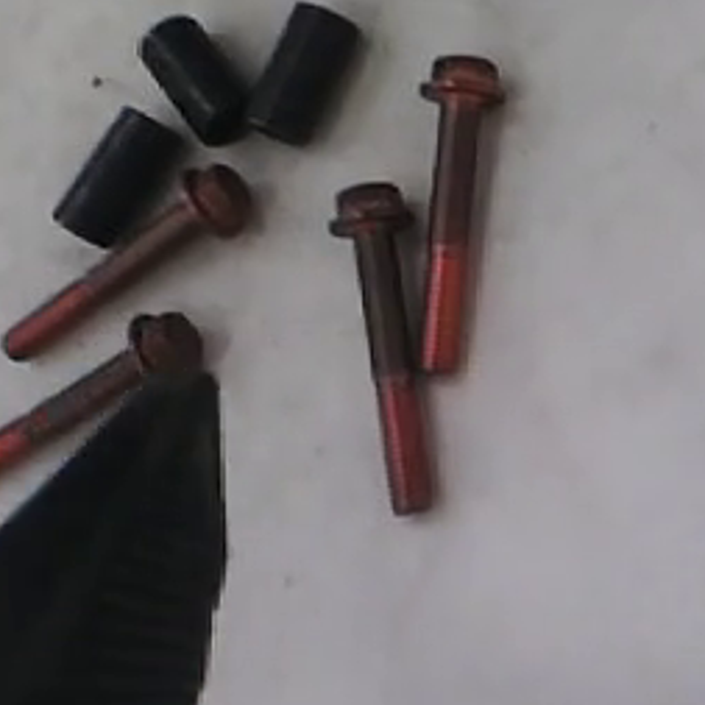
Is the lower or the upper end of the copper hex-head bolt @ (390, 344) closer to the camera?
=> lower
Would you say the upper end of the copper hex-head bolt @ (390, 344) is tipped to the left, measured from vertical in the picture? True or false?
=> true
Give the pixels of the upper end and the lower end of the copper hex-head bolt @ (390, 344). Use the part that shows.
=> (366, 184) and (415, 513)
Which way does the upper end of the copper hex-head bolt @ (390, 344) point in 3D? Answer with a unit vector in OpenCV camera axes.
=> x=-0.15, y=-0.97, z=0.17
